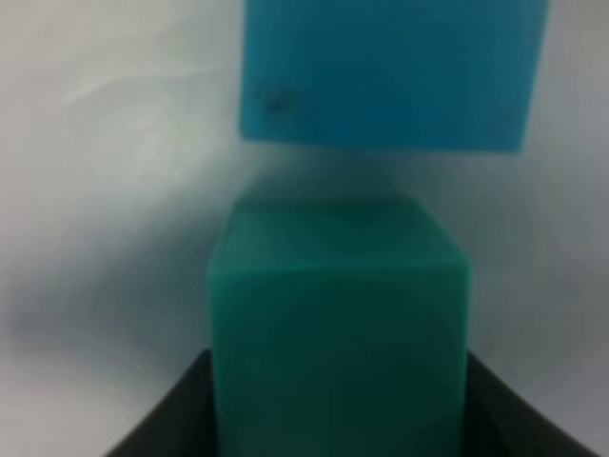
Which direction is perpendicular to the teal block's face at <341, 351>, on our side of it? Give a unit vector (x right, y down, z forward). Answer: [0.09, 0.21, -0.97]
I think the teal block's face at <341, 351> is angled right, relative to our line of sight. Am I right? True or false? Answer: True.
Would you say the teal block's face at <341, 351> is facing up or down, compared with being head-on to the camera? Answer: Down.
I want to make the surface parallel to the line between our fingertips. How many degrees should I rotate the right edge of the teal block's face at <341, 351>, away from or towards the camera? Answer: Turn it 3 degrees towards the camera.
